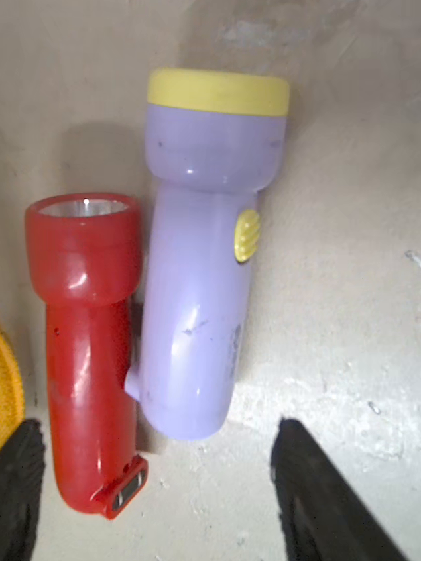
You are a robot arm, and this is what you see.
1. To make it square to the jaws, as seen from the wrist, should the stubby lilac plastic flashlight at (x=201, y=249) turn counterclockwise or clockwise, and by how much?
Turn it CCW by 6 degrees
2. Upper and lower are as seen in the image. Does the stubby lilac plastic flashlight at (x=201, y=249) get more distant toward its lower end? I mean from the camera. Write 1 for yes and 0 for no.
1
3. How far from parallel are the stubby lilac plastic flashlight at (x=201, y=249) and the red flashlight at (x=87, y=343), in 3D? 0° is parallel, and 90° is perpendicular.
6 degrees
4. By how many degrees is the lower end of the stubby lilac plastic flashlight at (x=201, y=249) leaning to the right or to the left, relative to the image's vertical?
Left by 7 degrees
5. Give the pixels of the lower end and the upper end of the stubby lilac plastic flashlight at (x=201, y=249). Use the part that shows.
(x=177, y=438) and (x=223, y=71)
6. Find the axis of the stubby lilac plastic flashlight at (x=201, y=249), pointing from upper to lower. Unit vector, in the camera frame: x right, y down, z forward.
x=-0.14, y=0.90, z=0.41
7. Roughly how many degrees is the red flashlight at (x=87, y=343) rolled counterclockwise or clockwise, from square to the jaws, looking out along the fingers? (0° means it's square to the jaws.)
CCW by 1 degree
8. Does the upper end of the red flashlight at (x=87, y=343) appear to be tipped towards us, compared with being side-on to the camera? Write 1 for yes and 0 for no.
1
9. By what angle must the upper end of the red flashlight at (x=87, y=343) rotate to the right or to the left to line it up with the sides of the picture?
Turn it right by 3 degrees
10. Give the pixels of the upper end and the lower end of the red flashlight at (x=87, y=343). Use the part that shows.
(x=79, y=193) and (x=96, y=521)
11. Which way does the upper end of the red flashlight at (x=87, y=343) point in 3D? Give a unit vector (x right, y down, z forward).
x=0.03, y=-0.91, z=-0.41
